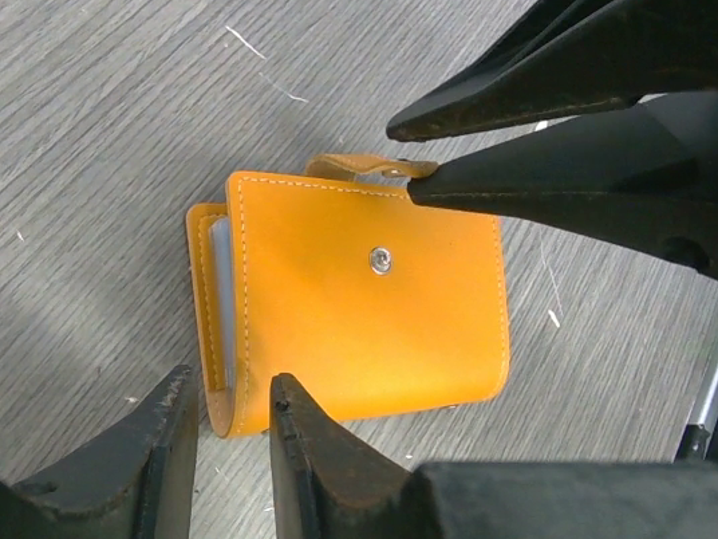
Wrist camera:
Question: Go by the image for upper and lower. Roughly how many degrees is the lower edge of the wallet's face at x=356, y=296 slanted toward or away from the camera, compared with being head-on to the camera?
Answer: toward by 7°

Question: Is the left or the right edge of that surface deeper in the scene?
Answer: right

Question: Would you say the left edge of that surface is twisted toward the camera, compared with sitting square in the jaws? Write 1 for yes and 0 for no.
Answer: 1

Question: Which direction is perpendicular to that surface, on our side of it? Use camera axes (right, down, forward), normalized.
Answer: x=0.57, y=-0.14, z=-0.81

